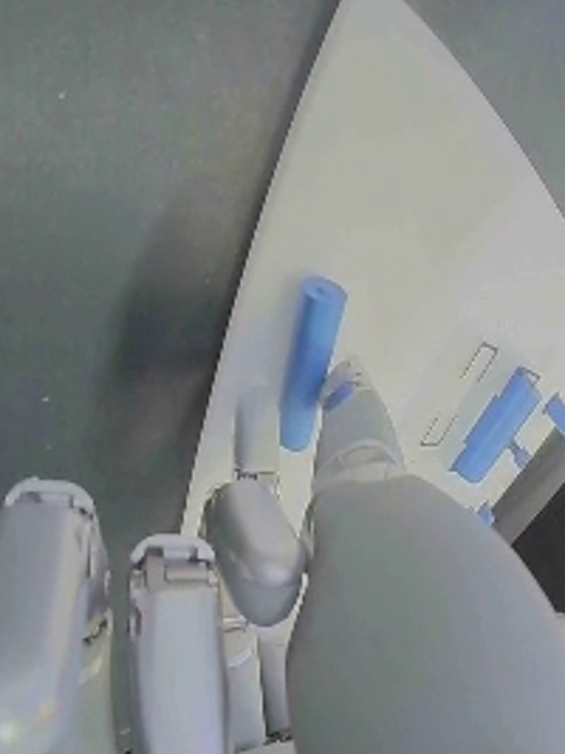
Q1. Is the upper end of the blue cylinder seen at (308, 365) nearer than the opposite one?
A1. yes

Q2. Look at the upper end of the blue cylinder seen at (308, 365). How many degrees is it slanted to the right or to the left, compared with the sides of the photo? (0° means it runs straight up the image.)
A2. right by 13°

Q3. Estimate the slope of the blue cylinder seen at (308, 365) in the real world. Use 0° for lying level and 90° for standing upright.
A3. 2°

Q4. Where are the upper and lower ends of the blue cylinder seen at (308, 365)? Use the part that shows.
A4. (328, 279) and (289, 449)

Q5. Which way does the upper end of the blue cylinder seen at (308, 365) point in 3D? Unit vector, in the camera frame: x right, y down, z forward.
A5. (0.19, -0.82, -0.54)

